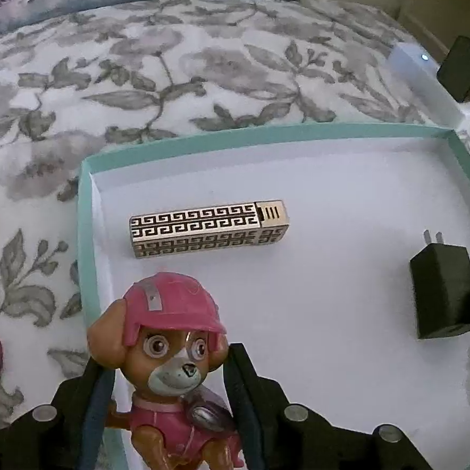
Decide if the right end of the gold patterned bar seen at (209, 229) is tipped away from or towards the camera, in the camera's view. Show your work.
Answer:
Ends: right (288, 220); left (130, 239)
Axis, left to right (right, down, forward): x=0.97, y=-0.12, z=0.23
Result: away
